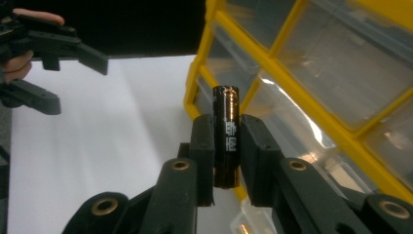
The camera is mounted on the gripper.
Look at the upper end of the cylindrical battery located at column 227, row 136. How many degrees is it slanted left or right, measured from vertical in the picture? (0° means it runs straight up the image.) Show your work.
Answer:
Ends: upper column 227, row 86; lower column 227, row 187
Result: 0 degrees
